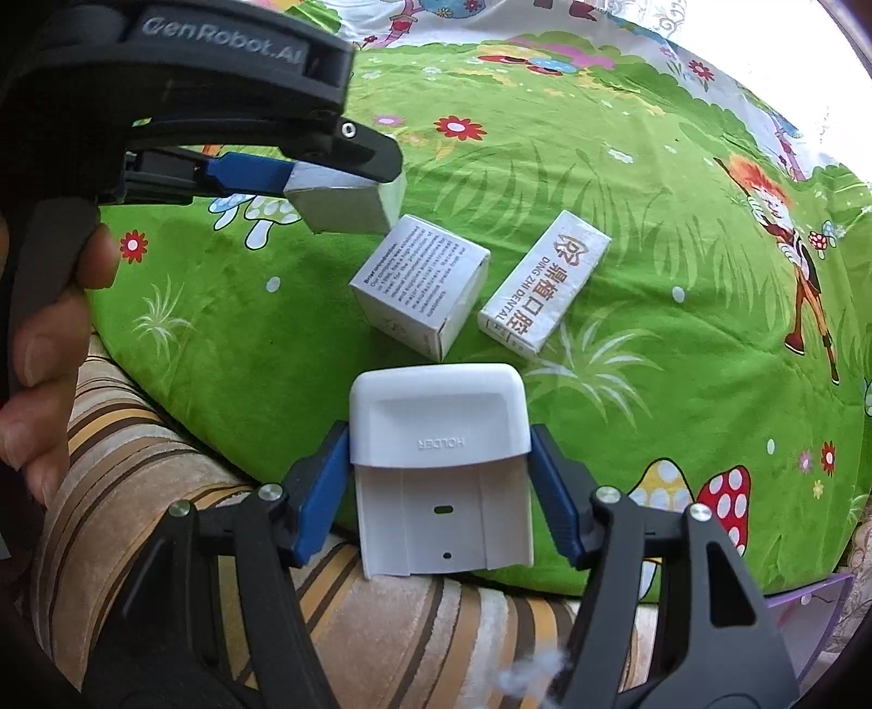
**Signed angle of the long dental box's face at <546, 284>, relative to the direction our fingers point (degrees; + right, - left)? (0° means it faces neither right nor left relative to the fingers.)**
-6

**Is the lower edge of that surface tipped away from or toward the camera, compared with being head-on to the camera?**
Toward.

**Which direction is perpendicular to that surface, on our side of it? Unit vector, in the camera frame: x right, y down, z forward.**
[-0.09, -0.31, -0.95]

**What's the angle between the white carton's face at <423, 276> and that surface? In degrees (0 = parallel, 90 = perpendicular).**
2 deg.

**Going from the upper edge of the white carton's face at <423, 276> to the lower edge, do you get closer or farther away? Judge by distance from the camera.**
Closer.

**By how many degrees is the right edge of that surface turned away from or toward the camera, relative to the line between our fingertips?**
Toward by 2 deg.

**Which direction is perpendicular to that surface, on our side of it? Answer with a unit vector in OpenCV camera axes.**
[-0.05, -0.31, -0.95]

